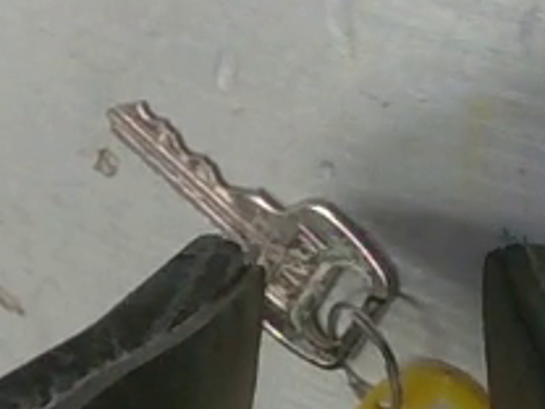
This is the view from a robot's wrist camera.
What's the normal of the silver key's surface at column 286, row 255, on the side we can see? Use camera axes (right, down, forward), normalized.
x=-0.58, y=0.37, z=-0.73
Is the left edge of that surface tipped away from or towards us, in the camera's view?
Away
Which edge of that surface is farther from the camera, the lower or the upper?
Lower
